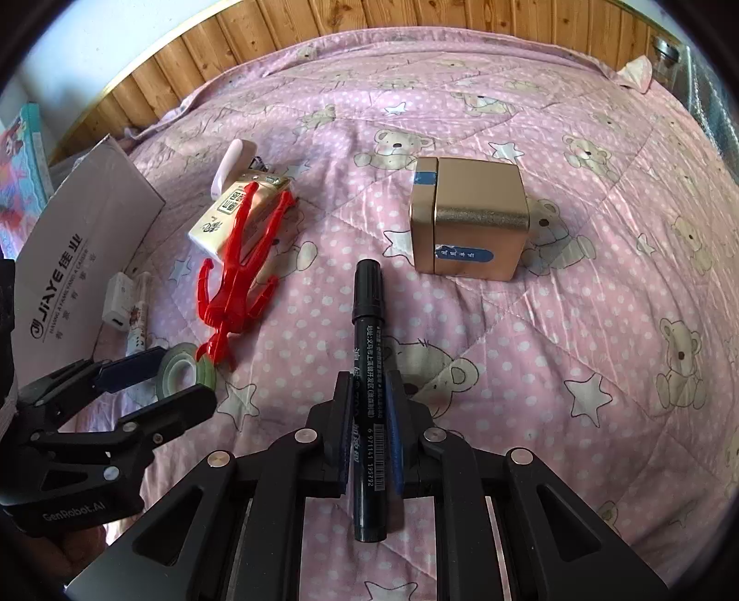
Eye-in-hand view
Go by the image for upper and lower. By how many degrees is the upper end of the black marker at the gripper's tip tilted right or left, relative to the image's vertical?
0°.
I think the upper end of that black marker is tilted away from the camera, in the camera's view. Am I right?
Yes.
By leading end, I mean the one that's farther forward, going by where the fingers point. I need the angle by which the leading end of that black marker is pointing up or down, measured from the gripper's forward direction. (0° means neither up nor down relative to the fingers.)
46° up.
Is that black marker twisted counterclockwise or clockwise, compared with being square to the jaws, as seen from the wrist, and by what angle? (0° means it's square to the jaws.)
0°.
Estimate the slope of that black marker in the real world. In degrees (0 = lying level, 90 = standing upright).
3°.
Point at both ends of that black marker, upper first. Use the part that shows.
<367, 259> and <369, 542>
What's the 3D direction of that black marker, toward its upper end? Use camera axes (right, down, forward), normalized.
(-0.01, -0.86, 0.51)
